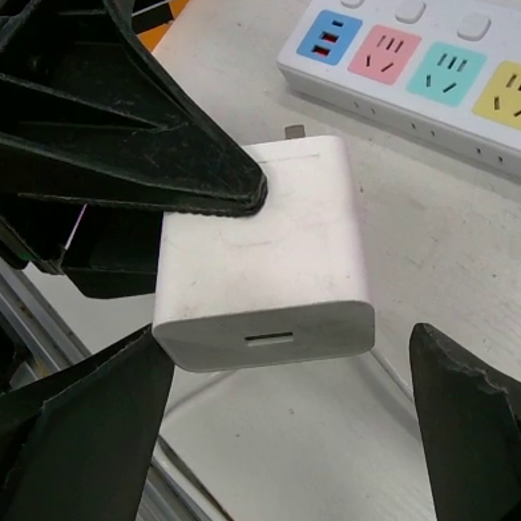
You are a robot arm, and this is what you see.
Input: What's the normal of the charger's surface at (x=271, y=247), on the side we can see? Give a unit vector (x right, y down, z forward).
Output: x=-0.22, y=-0.51, z=-0.83
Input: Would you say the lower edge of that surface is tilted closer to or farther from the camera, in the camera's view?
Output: closer to the camera
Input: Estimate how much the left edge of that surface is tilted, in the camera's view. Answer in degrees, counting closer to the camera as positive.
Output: -14
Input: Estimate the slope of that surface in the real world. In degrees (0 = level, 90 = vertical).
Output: 20°
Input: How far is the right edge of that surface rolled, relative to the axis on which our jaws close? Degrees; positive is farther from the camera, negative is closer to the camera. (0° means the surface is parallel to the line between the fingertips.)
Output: -8
